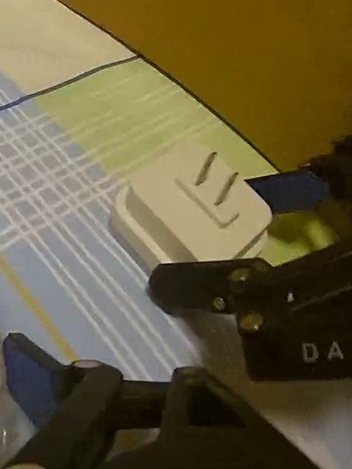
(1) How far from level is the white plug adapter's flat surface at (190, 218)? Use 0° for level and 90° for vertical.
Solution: 5°
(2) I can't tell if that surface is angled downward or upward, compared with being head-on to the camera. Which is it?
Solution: up
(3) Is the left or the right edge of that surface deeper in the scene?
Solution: right
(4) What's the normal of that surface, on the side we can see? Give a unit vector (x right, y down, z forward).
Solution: (0.30, -0.55, -0.78)
